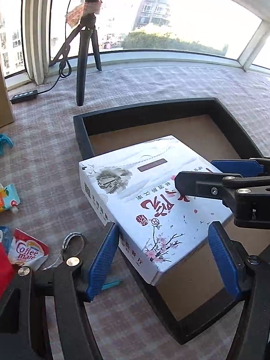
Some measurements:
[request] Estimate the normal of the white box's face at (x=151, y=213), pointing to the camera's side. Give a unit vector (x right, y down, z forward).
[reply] [0.15, -0.61, -0.78]
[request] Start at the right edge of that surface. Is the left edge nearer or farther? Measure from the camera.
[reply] Nearer.
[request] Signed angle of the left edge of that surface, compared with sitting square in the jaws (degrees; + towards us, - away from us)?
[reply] 15
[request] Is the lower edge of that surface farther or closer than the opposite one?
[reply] Closer.
